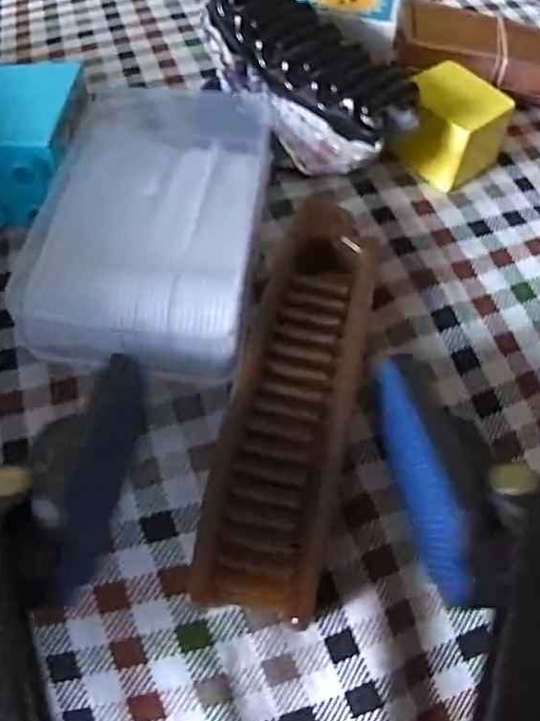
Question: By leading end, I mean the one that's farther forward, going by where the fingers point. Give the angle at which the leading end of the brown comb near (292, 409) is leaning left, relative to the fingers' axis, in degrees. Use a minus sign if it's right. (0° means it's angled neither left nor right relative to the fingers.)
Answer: -16

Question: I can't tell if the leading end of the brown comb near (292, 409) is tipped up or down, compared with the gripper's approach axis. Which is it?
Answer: up

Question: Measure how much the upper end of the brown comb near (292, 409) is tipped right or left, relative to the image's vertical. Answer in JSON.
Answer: {"direction": "right", "degrees": 13}

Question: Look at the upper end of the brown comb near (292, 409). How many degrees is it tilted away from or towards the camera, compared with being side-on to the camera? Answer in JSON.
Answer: {"direction": "away", "degrees": 27}

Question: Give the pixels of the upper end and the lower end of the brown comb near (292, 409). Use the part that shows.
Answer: (338, 199) and (240, 615)

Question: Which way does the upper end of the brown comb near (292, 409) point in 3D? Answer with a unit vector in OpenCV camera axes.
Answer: (0.22, -0.86, 0.46)

